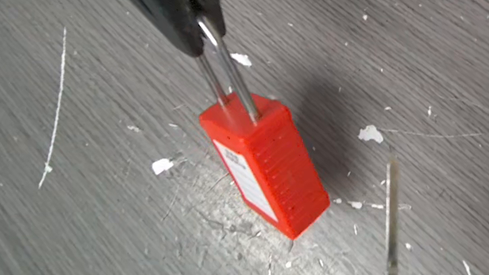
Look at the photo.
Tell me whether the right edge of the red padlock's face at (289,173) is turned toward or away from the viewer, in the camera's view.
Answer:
away
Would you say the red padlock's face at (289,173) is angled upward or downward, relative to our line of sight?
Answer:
down
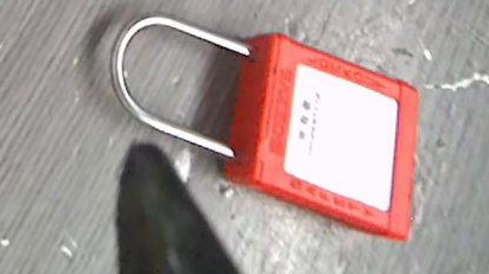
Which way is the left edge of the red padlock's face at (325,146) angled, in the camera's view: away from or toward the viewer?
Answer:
toward
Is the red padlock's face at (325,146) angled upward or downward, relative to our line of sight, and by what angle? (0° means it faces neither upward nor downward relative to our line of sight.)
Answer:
1 deg up
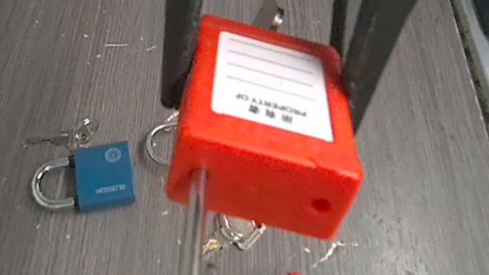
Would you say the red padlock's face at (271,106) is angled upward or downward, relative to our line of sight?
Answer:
up
